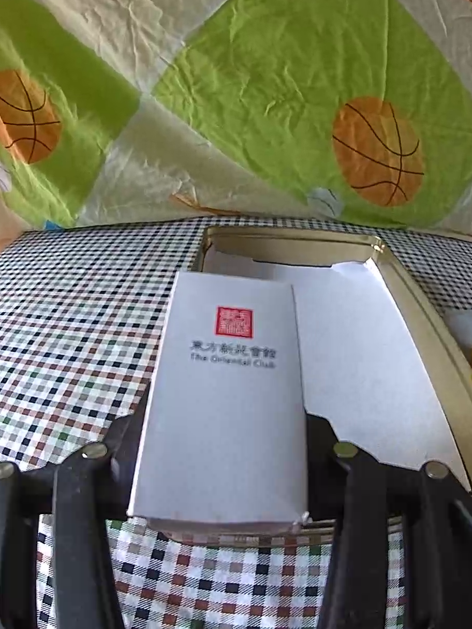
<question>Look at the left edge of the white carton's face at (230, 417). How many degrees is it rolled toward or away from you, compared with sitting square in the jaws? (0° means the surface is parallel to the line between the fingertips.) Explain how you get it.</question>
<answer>Normal (right, down, forward): (0.12, -0.63, -0.77)
Line between the fingertips: (1.00, 0.01, 0.07)
Result: 4° toward me</answer>
